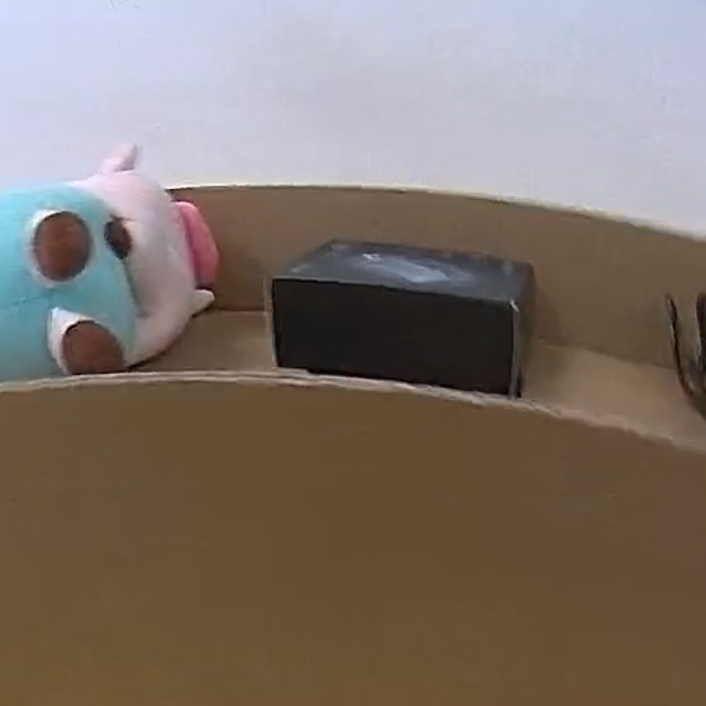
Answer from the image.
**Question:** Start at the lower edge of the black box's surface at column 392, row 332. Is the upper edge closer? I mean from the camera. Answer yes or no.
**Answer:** Yes

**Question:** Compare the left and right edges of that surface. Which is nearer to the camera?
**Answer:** The right edge

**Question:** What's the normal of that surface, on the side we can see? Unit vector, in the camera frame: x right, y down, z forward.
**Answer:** x=-0.23, y=0.27, z=-0.93

